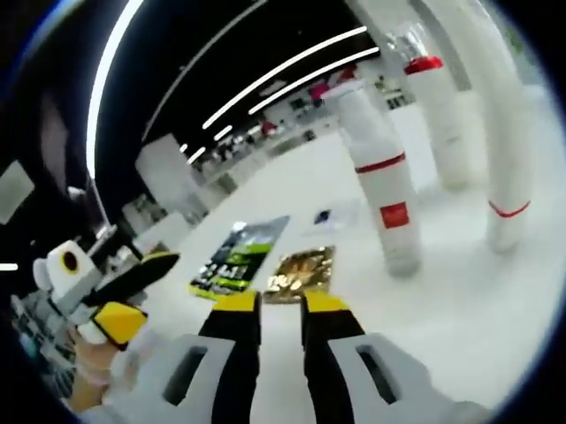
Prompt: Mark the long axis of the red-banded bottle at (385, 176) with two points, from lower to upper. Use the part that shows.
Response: (403, 276) and (345, 82)

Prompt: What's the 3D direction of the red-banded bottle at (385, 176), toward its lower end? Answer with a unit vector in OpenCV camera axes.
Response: [0.44, 0.84, 0.31]

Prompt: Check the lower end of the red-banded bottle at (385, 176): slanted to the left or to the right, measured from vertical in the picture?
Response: right

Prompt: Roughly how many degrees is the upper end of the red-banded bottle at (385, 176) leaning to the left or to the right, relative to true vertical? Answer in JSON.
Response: {"direction": "right", "degrees": 1}

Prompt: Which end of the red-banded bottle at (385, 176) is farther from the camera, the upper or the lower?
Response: lower

